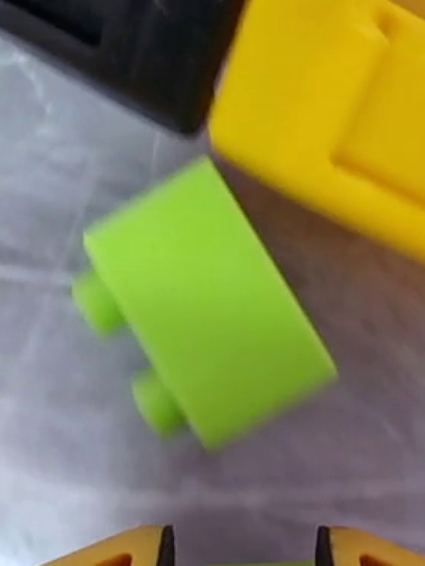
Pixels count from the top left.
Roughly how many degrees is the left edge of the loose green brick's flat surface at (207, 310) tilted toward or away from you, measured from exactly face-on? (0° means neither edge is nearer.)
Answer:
6 deg away from me
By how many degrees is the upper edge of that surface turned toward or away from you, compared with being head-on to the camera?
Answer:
4 deg toward me
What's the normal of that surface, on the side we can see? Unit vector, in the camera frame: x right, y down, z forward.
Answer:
[-0.09, 0.03, -1.00]
